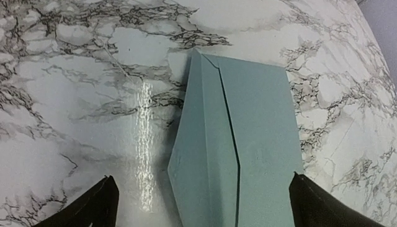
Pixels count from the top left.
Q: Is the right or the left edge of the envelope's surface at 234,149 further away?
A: the right edge
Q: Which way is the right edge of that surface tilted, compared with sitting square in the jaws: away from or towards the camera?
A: away from the camera
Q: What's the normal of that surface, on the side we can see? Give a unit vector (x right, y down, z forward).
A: [0.34, -0.27, -0.90]
